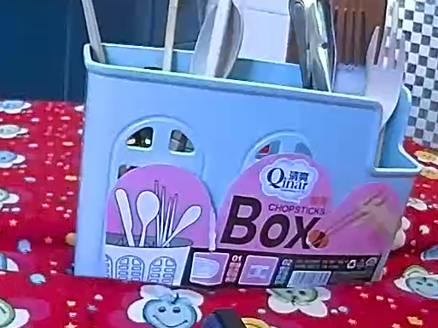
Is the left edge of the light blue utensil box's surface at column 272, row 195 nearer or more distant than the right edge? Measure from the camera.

nearer

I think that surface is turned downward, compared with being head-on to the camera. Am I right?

yep

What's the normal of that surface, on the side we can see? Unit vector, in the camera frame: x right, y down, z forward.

(0.26, 0.39, -0.88)

